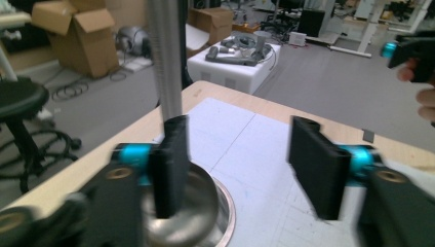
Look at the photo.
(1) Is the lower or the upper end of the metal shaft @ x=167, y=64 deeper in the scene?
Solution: Lower.
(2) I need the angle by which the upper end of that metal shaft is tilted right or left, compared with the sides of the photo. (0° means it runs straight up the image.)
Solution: Left by 5 degrees.
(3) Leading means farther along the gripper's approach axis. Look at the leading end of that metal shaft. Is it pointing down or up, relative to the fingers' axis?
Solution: Down.
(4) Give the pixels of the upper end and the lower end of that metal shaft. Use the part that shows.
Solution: x=162, y=0 and x=173, y=120
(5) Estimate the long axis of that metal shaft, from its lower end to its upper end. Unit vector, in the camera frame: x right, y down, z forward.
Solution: (0.04, -0.81, -0.59)
